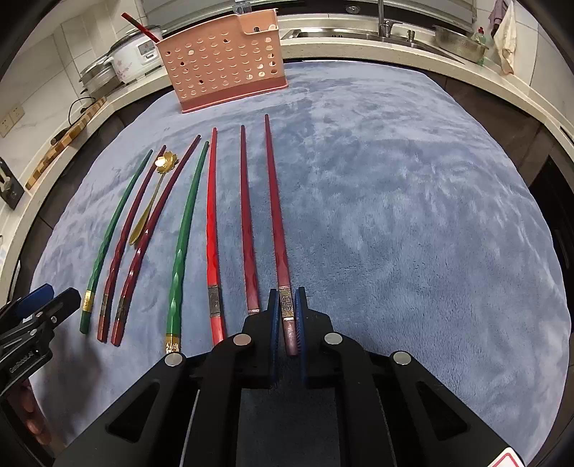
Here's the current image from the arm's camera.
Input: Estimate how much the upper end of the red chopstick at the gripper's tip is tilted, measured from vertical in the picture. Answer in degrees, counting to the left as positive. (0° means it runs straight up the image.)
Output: 6
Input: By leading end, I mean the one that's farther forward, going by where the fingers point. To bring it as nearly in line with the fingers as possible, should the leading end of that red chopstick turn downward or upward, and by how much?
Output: turn it downward by 43°
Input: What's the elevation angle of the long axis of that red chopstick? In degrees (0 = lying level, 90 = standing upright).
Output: 0°
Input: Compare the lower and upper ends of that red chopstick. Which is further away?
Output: the upper end
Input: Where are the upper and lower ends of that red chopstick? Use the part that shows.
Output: 266,114 and 292,356
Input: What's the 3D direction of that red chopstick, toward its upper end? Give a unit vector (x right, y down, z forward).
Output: x=-0.11, y=-0.82, z=0.56
